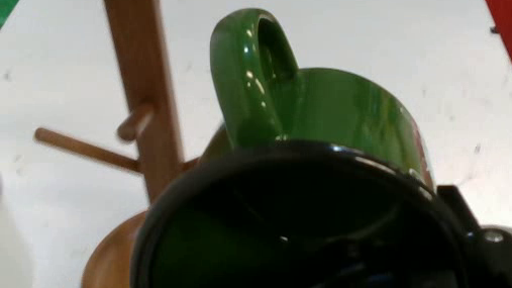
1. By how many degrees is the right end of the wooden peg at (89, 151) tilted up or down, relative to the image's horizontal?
down by 18°
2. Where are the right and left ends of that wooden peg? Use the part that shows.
(140, 167) and (34, 133)
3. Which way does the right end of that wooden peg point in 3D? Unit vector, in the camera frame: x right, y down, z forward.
[0.88, 0.33, 0.34]
